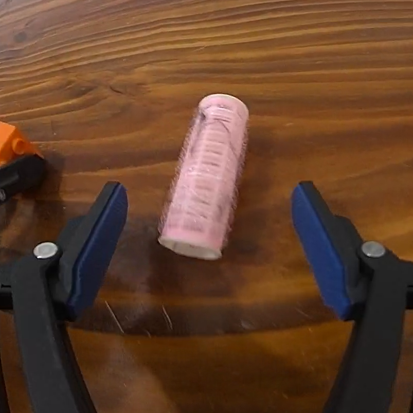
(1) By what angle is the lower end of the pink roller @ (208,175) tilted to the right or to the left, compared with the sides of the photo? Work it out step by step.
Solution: Ends: lower (191,256); upper (224,94)
Result: 11° left
